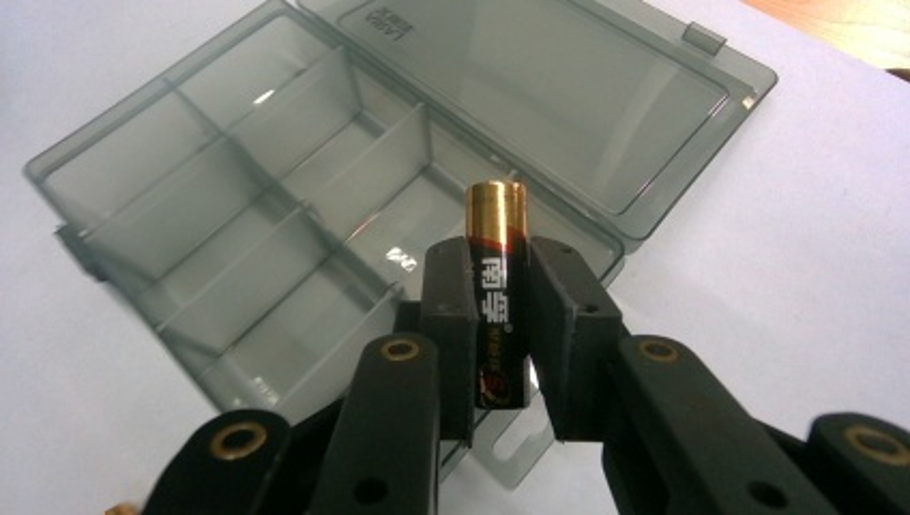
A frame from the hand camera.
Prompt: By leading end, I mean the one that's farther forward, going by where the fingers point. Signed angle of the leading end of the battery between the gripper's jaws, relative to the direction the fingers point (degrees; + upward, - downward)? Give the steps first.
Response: Ends: upper [497, 180]; lower [504, 408]
Axis, lower to upper (right, down, forward): (-0.01, -0.97, 0.22)
Fingers: (-0.01, -0.31, 0.95)
Result: 59

